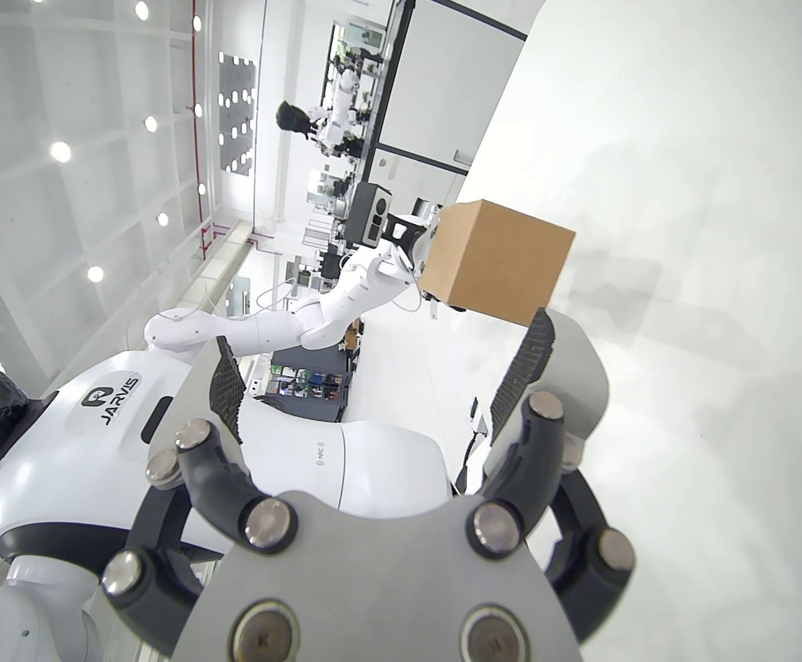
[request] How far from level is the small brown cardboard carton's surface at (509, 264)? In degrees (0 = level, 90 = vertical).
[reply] 80°.
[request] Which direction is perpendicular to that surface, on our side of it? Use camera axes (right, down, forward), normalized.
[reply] x=0.05, y=0.32, z=-0.95
